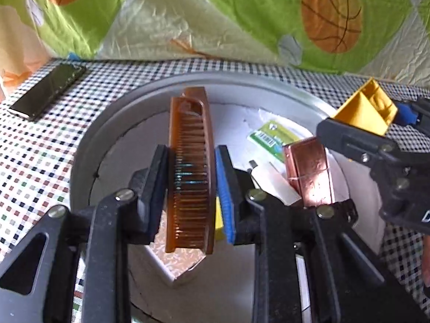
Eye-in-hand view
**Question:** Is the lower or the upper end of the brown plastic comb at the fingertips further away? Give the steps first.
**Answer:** Ends: upper column 190, row 87; lower column 192, row 254
Axis, lower to upper (right, down, forward): [-0.06, -0.96, 0.27]
Result: the upper end

